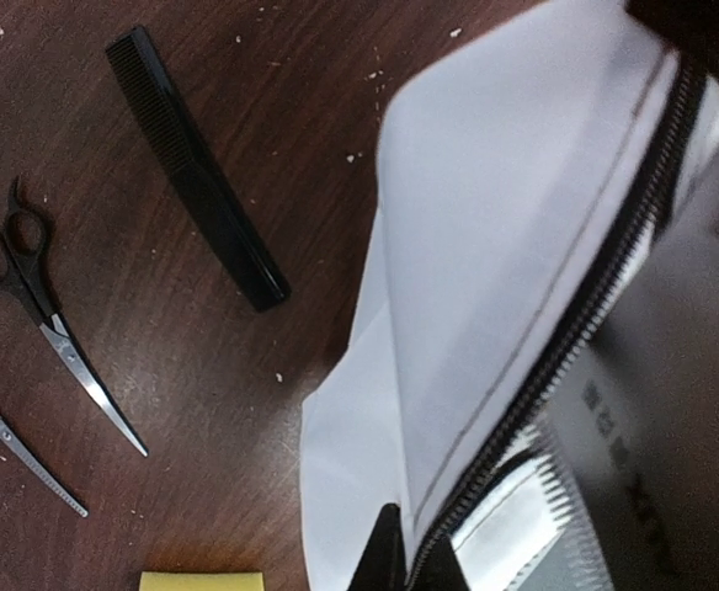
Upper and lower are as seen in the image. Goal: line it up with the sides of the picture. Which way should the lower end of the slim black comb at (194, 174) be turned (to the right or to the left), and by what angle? Turn it to the left by 30°
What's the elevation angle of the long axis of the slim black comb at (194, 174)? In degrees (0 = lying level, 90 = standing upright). 0°
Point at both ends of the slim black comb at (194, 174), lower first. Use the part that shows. (276, 305) and (121, 35)
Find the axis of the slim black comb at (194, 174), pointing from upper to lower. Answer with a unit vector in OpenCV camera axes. (0.51, 0.82, 0.25)
